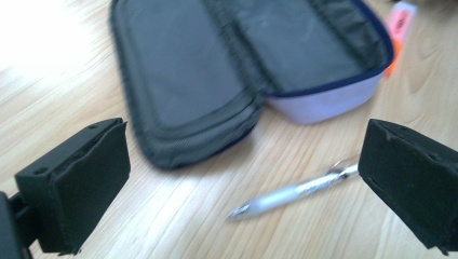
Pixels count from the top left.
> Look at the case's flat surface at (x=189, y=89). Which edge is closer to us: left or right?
right
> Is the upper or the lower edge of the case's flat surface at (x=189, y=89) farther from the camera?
upper
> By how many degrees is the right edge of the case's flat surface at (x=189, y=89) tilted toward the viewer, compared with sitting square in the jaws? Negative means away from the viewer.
11
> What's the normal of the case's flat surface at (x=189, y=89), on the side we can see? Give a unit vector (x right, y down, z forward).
(-0.19, -0.35, -0.92)
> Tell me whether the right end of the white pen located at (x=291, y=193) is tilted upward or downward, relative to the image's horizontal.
up
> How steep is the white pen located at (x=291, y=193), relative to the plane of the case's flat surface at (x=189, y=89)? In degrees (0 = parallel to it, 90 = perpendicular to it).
17°
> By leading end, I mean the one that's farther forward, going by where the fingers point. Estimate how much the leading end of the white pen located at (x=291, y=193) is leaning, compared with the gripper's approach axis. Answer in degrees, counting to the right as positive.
72
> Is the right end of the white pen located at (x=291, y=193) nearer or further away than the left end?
further away
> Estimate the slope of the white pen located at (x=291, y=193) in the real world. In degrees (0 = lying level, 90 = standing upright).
2°
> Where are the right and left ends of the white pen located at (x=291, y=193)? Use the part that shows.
(x=359, y=167) and (x=228, y=217)
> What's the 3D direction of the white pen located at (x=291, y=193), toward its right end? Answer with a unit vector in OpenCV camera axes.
(0.93, -0.27, 0.23)
